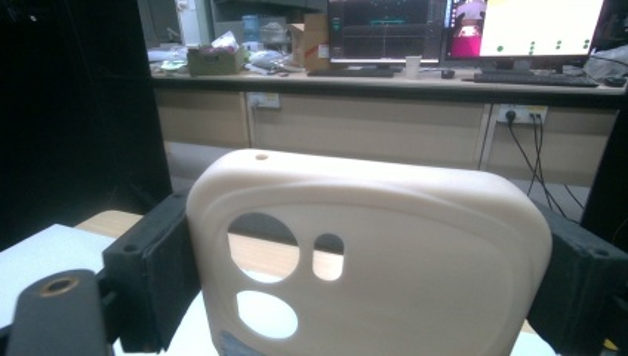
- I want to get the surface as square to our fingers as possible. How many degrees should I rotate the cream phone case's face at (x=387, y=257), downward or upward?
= Turn it upward by 1°
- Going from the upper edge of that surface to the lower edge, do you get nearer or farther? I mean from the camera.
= Farther
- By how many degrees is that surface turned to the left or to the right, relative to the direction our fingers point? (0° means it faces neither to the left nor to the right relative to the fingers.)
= To the left by 11°
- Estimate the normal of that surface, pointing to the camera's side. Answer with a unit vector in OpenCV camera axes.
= x=-0.19, y=0.31, z=-0.93
